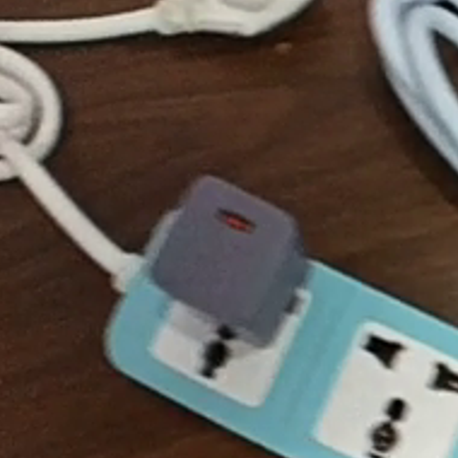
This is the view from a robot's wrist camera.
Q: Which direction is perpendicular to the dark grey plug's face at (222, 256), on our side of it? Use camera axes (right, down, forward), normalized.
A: [-0.23, -0.27, -0.93]
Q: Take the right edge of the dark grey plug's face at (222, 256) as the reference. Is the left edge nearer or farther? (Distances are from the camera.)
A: Farther
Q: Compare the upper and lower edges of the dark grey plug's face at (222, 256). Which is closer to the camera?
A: Lower
